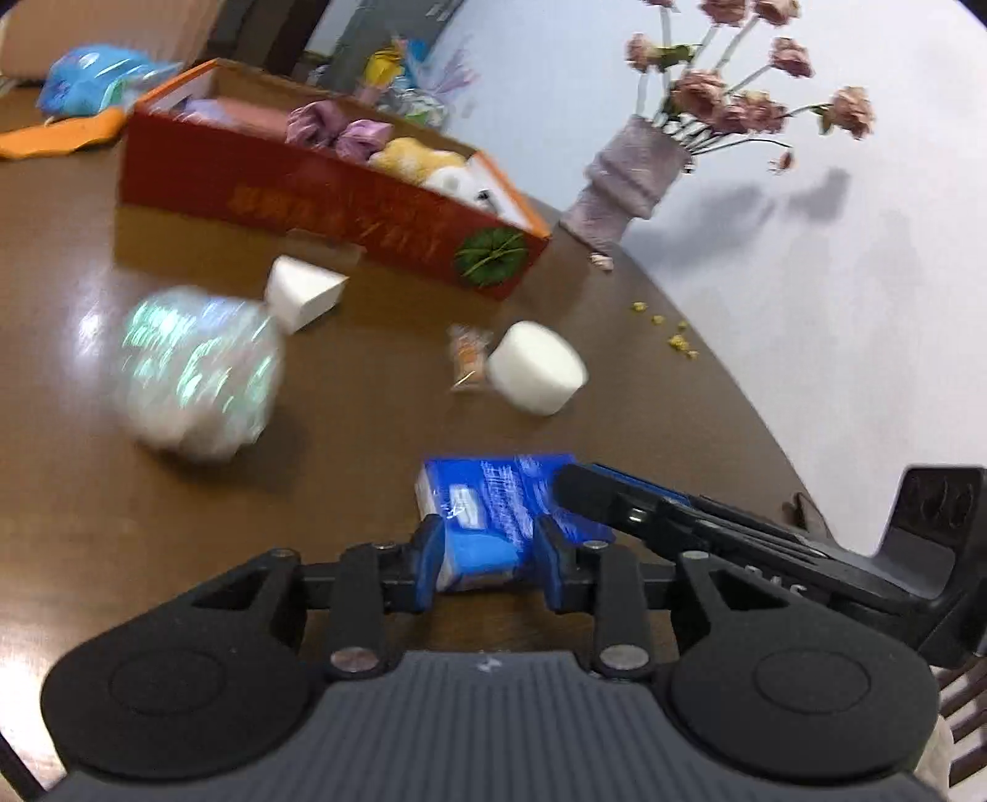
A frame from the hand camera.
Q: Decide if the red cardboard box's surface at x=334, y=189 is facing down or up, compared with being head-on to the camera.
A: down
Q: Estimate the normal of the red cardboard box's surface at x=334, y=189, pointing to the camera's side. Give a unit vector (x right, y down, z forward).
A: x=0.25, y=0.78, z=-0.57
